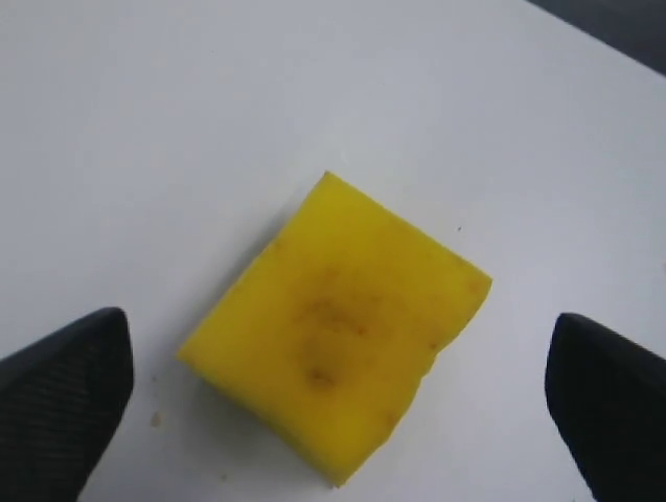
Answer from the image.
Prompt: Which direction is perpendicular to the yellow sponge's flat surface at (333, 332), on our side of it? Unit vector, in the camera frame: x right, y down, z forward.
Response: (0.07, -0.31, -0.95)

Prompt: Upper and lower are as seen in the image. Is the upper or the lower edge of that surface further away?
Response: upper

